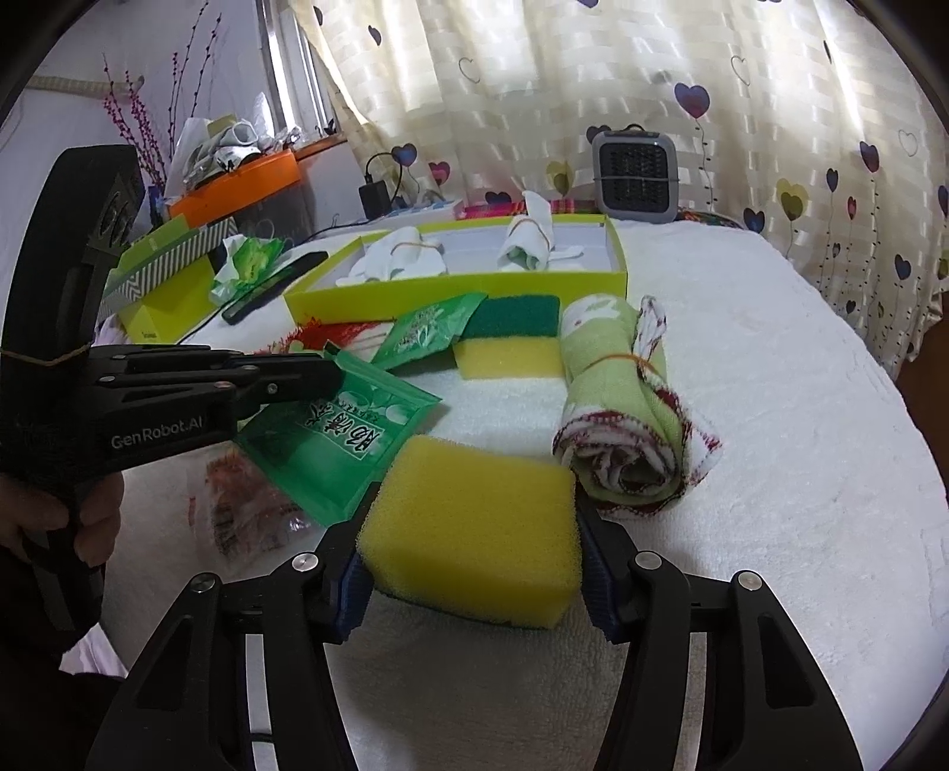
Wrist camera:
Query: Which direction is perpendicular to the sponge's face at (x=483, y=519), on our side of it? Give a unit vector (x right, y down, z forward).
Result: [0.12, -0.83, -0.54]
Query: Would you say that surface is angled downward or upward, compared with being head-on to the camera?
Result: Upward.
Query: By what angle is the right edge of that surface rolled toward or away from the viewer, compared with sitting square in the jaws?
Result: 7 degrees away from the viewer.
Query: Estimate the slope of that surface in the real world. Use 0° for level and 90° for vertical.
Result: 17 degrees.
